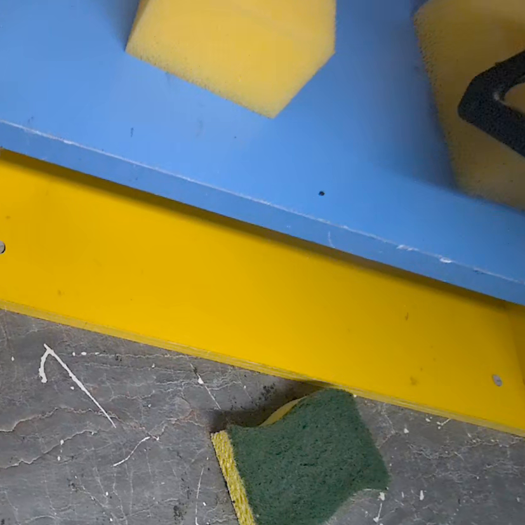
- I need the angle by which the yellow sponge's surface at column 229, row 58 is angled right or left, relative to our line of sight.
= Right by 3 degrees
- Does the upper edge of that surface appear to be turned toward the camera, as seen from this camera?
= Yep
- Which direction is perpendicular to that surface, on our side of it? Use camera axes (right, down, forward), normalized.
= [0.05, 0.76, -0.65]
